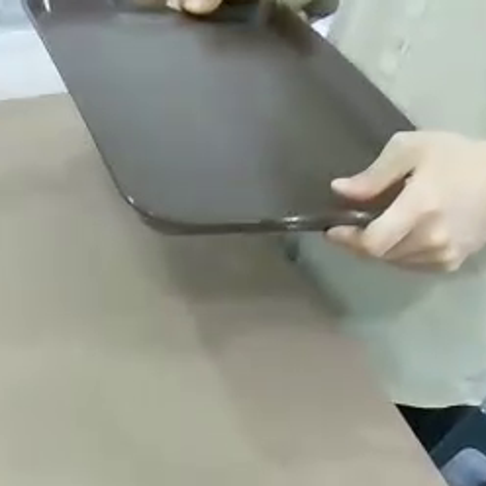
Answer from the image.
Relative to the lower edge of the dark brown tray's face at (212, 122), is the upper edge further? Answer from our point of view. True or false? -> True
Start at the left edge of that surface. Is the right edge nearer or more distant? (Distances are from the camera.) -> More distant
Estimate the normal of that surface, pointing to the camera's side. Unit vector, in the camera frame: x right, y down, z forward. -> (0.24, -0.75, -0.62)
